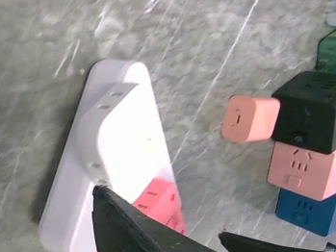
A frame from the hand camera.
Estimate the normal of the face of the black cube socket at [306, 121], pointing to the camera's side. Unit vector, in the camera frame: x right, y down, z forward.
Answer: (-0.65, 0.42, -0.63)
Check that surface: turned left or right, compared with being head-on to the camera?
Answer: left
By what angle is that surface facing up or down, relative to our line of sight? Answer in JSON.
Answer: {"direction": "down", "degrees": 28}
